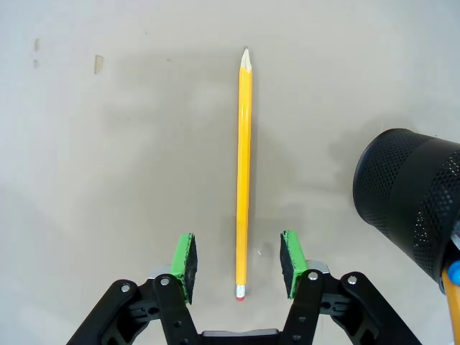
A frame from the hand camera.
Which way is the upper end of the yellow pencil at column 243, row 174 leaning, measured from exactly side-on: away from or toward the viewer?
toward

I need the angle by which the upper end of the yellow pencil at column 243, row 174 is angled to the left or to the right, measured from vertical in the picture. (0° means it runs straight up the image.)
right by 2°

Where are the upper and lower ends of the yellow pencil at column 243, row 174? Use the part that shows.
column 245, row 47 and column 239, row 300

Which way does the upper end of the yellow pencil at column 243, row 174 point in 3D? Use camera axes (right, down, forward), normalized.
(0.01, -0.97, -0.25)

